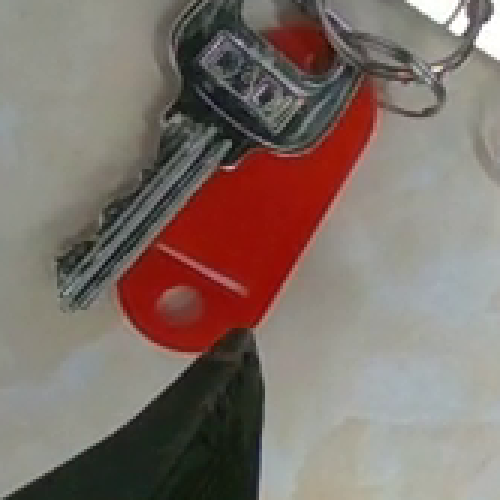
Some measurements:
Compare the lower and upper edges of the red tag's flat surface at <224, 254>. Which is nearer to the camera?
The upper edge

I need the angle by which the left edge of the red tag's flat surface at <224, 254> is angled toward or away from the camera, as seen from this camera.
Toward the camera by 7°

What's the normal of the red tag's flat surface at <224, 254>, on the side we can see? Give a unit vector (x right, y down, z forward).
x=0.14, y=0.32, z=-0.94

